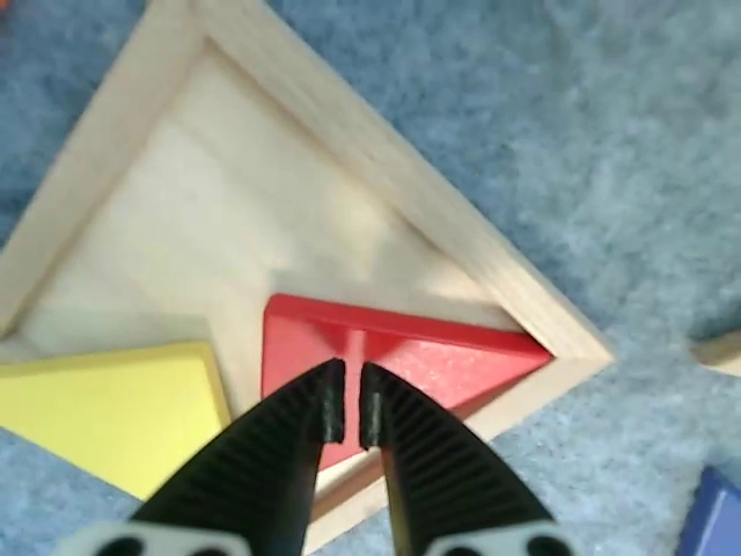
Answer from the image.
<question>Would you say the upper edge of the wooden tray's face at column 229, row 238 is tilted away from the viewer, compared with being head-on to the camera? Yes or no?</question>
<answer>no</answer>
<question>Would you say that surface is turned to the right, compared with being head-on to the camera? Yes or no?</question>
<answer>no</answer>
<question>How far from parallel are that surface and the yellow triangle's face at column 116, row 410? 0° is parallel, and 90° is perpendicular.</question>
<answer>2 degrees</answer>
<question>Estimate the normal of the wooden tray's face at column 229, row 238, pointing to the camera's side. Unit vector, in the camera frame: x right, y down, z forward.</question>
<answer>(-0.10, 0.46, -0.88)</answer>
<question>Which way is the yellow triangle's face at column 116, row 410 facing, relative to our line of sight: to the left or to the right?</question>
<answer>left</answer>
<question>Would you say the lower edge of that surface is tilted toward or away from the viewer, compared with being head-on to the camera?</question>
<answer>away</answer>
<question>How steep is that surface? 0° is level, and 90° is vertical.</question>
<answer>2 degrees</answer>
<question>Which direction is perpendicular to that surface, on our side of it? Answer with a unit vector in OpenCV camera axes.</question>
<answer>(-0.07, 0.49, -0.87)</answer>
